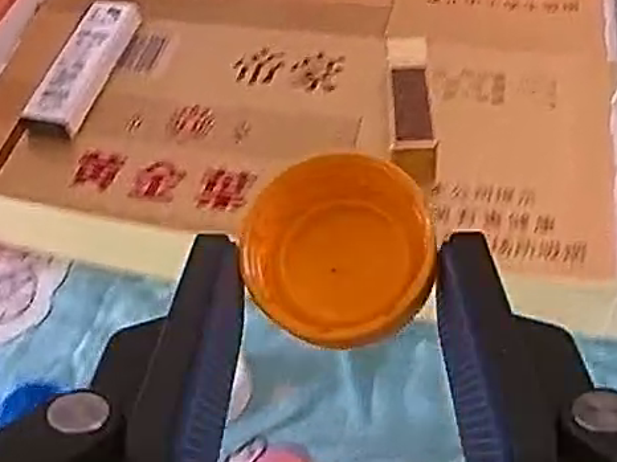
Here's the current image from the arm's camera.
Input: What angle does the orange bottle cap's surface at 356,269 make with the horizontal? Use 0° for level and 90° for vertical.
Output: 21 deg
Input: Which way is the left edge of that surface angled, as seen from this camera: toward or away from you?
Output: away
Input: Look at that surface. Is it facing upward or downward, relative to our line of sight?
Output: up
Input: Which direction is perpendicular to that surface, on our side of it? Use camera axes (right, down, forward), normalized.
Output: [-0.19, -0.29, -0.94]
